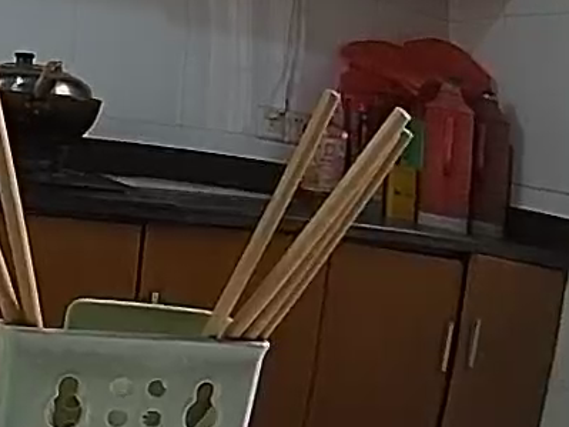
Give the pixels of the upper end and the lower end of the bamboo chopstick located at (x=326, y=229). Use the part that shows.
(x=407, y=114) and (x=240, y=341)

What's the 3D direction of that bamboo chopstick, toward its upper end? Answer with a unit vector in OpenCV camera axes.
[0.61, -0.78, -0.15]

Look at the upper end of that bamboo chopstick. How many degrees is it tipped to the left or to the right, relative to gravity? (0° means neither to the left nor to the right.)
29 deg right

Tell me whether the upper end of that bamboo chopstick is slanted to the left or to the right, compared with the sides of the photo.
right

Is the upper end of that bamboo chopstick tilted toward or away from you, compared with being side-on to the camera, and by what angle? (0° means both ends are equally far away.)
8 deg toward

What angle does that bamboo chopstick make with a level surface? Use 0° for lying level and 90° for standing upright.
60 deg

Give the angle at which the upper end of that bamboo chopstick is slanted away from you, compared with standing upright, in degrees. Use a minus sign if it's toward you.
-6

